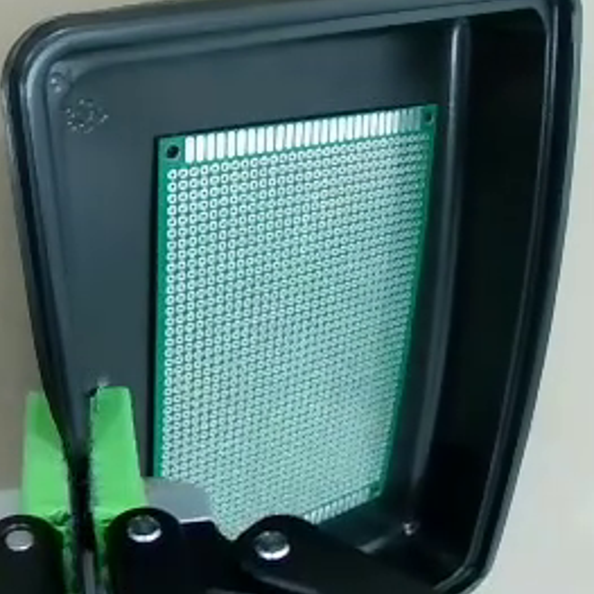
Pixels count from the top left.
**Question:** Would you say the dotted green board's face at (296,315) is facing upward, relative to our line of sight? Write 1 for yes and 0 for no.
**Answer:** 0

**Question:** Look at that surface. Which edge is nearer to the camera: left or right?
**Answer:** the left edge

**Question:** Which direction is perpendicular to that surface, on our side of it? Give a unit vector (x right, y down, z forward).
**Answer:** [0.56, 0.42, -0.71]

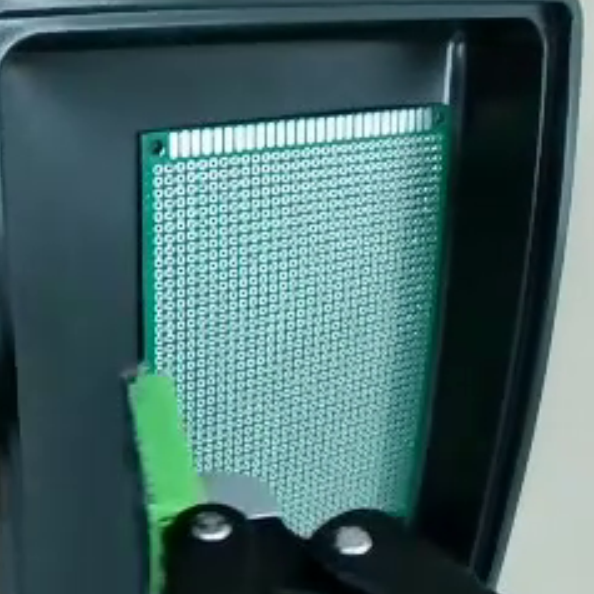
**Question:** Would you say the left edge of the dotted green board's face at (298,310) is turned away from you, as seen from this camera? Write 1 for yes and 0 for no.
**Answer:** 0

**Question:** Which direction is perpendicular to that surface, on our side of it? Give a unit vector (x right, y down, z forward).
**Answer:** [0.55, 0.32, -0.77]

